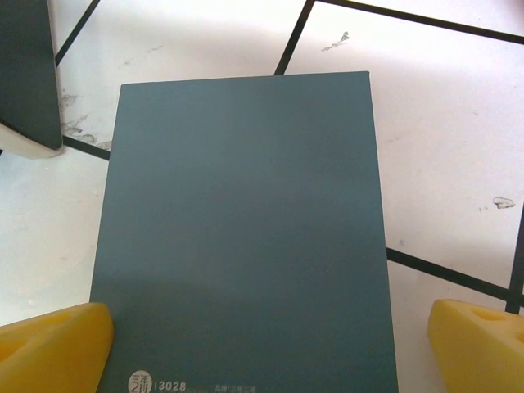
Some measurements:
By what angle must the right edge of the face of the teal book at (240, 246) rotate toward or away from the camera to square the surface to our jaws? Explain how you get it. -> Normal (right, down, forward): [-0.09, -0.29, -0.95]
Line between the fingertips: [1.00, -0.02, -0.01]
Result: Turn it 4 deg away from the camera
